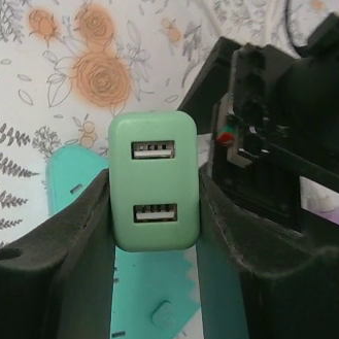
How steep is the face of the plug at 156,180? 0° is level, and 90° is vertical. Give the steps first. Normal (right, down, forward): (-0.01, 0.05, -1.00)
Up: (0.48, -0.13, -0.87)
Result: 31°
